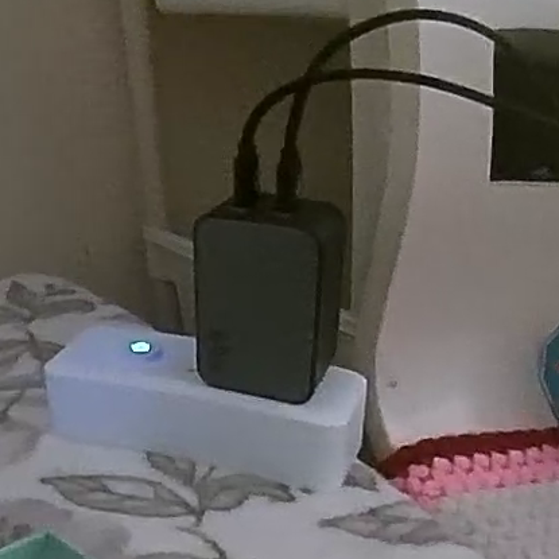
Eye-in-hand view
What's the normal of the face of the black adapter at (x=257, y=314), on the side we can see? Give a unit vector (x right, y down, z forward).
[-0.25, 0.35, -0.90]

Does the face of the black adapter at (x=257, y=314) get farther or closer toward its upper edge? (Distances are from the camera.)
closer

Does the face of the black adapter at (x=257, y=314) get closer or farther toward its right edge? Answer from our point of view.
closer

